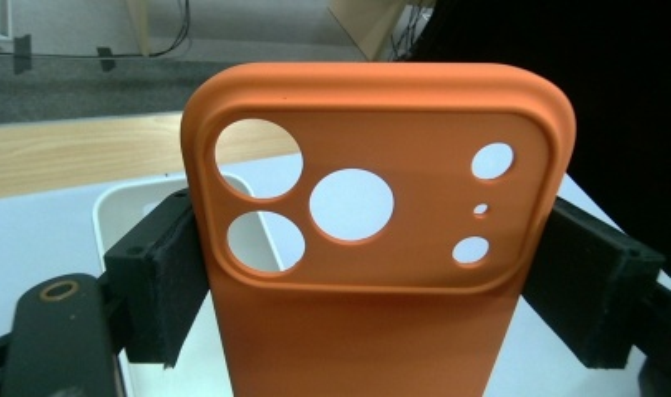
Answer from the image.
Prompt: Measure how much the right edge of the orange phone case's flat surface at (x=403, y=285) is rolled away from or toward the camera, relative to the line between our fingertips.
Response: toward the camera by 2 deg

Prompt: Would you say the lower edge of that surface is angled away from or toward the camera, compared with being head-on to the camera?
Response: away from the camera

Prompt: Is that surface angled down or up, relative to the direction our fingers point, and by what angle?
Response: down by 8 deg

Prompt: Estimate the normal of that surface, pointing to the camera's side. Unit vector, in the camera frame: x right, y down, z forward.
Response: x=0.01, y=0.43, z=-0.90

